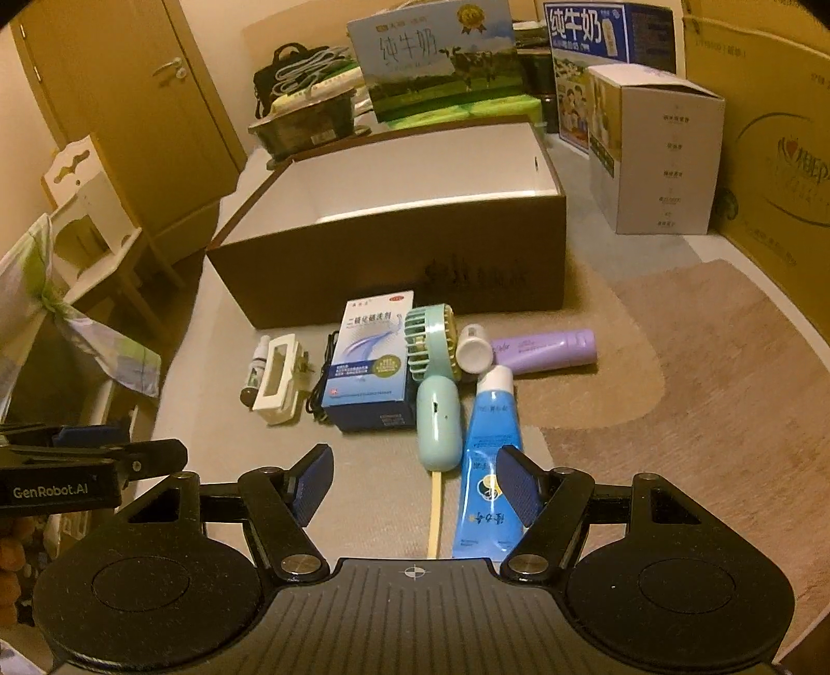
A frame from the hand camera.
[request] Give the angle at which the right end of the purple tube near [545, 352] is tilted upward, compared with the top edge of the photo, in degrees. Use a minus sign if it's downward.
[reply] 7
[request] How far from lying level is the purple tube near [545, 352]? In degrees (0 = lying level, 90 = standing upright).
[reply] 7°
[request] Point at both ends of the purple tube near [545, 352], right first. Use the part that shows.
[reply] [596, 346] and [493, 358]
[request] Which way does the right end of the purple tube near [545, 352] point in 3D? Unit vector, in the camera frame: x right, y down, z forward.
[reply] x=0.93, y=-0.13, z=-0.35
